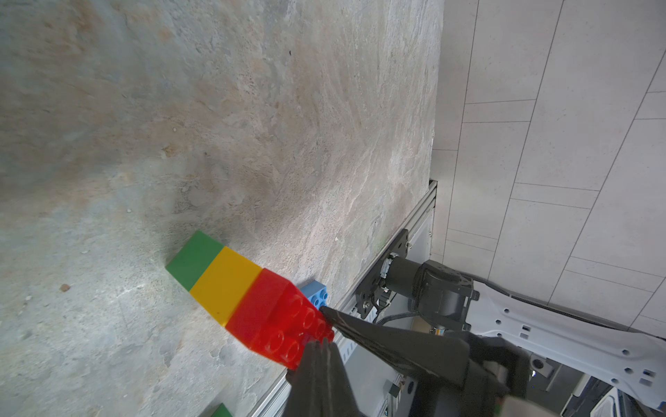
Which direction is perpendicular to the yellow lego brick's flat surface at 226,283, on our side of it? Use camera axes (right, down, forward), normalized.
(-0.32, -0.59, -0.74)
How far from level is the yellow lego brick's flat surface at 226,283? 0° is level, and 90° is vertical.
87 degrees
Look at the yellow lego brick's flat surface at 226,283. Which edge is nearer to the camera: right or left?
Right
